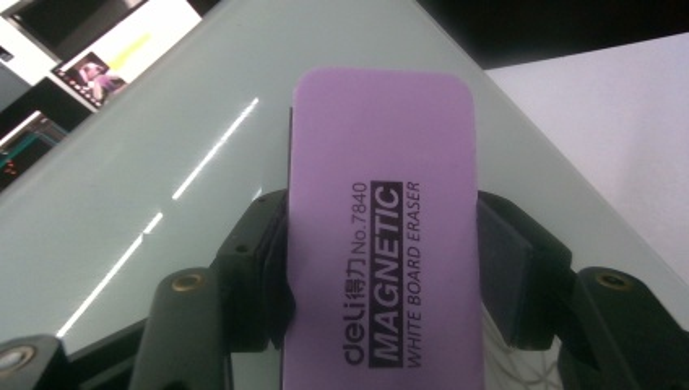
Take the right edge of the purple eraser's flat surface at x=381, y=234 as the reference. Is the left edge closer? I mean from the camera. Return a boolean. true
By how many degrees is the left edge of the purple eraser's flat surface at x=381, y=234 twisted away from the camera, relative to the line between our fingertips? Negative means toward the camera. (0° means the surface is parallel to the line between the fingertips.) -6
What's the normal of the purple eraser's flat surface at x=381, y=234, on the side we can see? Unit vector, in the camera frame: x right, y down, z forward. (0.10, -0.08, -0.99)
